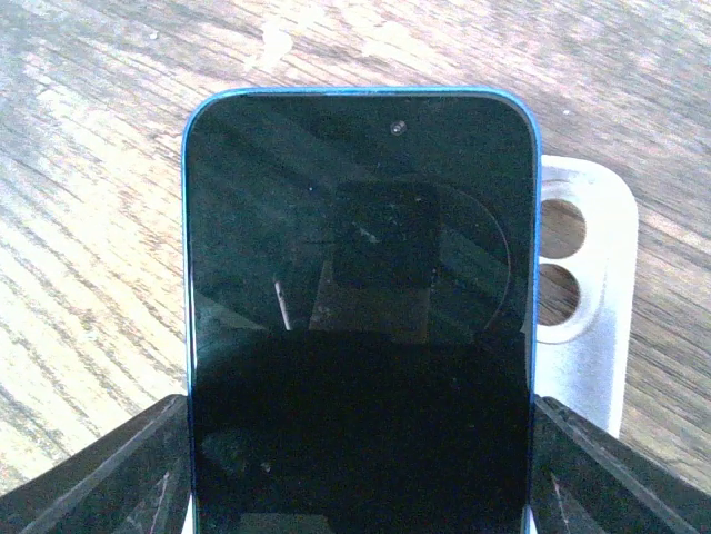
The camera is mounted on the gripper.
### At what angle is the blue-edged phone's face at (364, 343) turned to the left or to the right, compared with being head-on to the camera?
2° left

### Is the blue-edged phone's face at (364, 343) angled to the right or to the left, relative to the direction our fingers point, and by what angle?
2° left

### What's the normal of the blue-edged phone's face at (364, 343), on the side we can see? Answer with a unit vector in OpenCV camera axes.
x=-0.05, y=0.06, z=-1.00

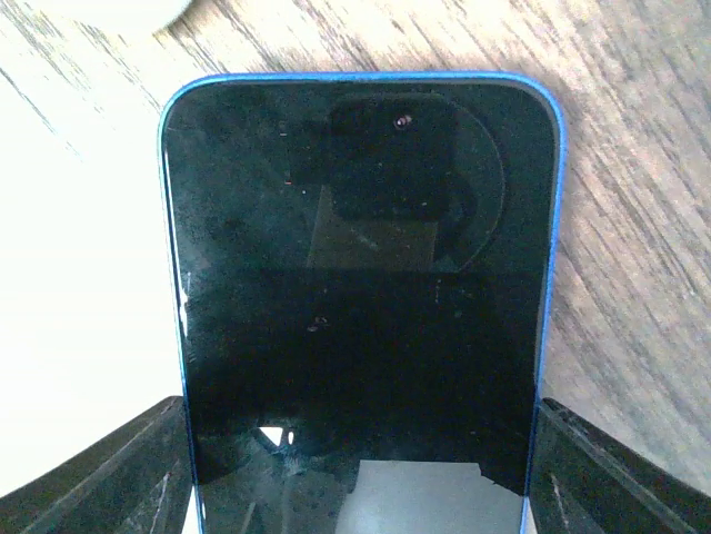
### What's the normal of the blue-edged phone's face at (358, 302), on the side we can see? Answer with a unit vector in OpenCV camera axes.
x=-0.03, y=0.20, z=-0.98

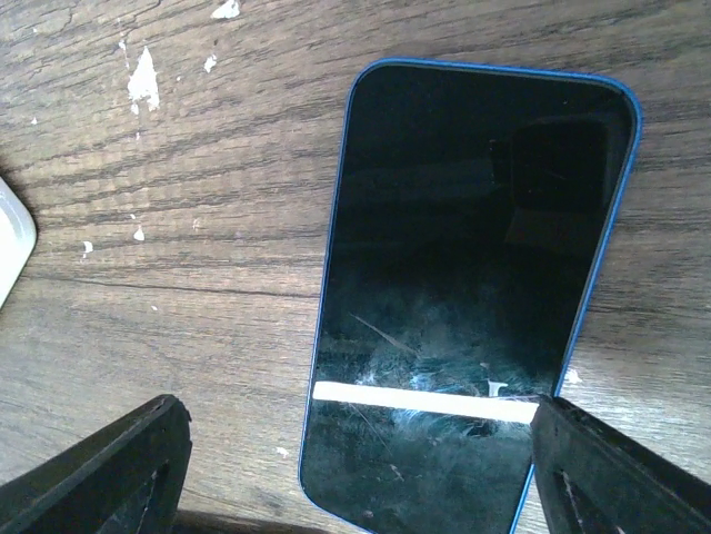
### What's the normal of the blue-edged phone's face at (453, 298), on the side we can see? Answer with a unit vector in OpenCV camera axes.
x=-0.38, y=0.21, z=-0.90

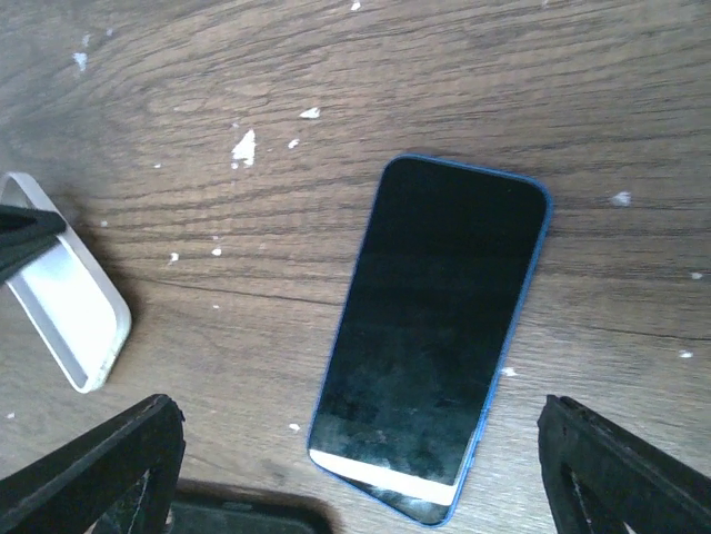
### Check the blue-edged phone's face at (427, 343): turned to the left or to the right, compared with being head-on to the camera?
Left

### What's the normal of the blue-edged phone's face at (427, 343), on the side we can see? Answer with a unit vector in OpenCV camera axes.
x=-0.42, y=-0.02, z=-0.91

